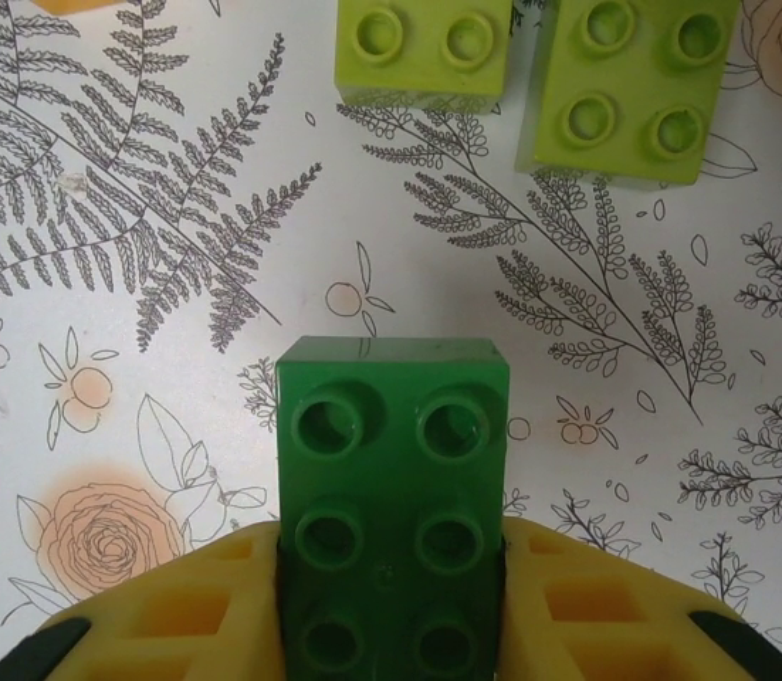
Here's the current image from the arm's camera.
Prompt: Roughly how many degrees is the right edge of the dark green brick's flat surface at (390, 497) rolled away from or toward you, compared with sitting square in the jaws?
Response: 2° toward me

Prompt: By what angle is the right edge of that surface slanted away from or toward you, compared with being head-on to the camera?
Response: 1° toward me

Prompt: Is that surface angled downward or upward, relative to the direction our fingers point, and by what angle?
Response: 19° upward

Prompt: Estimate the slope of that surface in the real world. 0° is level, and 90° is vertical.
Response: 5°

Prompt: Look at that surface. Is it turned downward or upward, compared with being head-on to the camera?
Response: downward

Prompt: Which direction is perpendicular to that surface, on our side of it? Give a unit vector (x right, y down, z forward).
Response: (-0.01, 0.11, -0.99)

